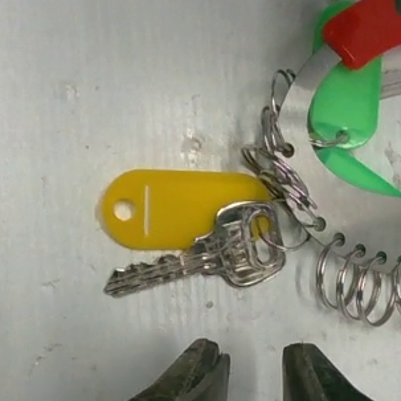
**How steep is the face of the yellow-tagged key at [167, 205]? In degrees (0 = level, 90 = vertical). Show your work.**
Normal (right, down, forward): [0.21, -0.09, -0.97]
Up: [0.24, -0.14, -0.96]
Result: 3°.

